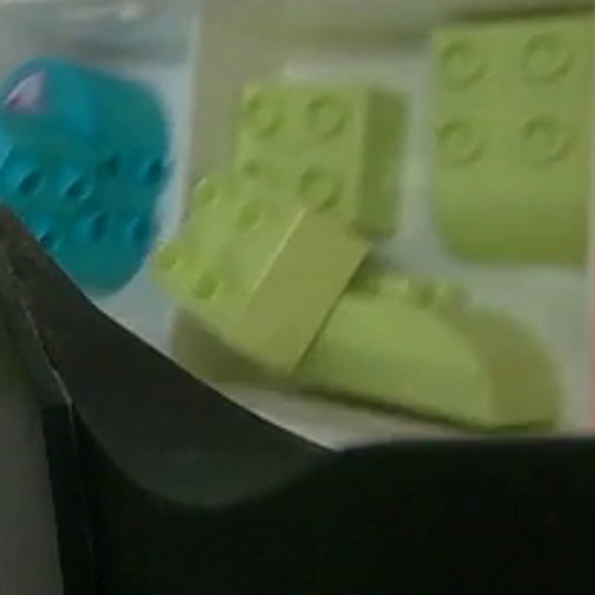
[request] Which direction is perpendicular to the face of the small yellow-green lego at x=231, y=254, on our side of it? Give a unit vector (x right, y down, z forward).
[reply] [-0.60, -0.34, -0.72]
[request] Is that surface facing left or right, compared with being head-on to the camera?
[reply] left
